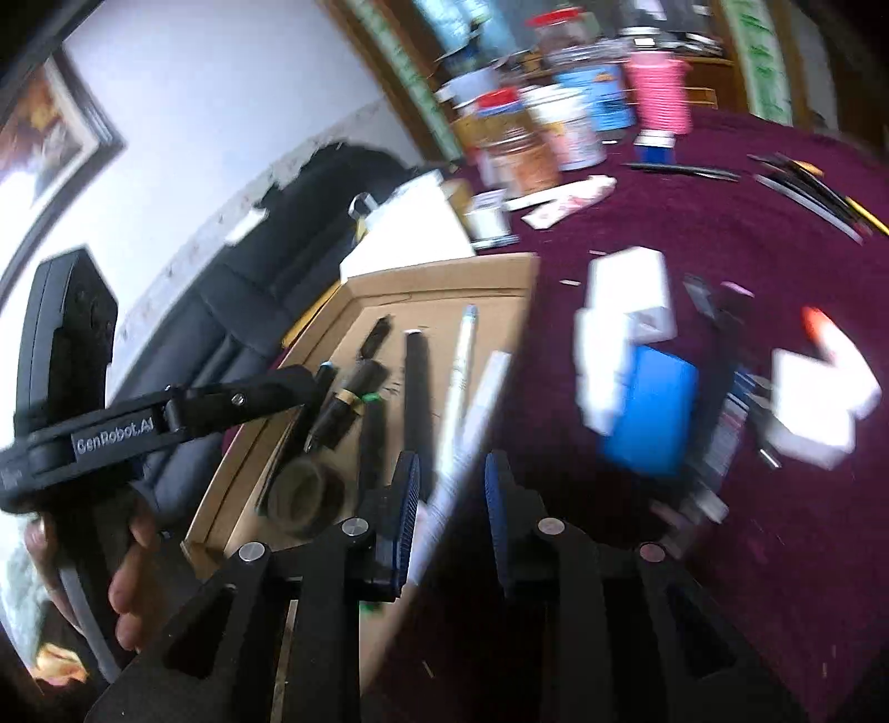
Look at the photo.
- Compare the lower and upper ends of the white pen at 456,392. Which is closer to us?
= Lower
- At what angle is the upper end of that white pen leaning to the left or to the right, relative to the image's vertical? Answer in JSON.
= {"direction": "right", "degrees": 10}
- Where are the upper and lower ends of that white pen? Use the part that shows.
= 471,304 and 441,479
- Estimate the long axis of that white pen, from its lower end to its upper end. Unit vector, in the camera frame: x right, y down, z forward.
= (0.16, -0.73, 0.66)
